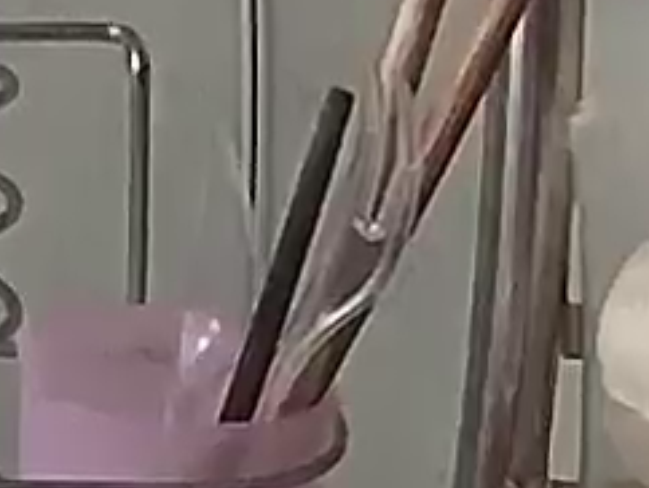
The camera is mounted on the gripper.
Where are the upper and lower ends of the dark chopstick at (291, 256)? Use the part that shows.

(347, 87) and (231, 426)

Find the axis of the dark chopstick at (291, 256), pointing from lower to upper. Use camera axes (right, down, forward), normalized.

[0.33, -0.87, -0.36]

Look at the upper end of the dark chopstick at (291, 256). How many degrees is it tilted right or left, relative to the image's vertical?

19° right

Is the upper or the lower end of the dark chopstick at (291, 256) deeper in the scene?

The lower end

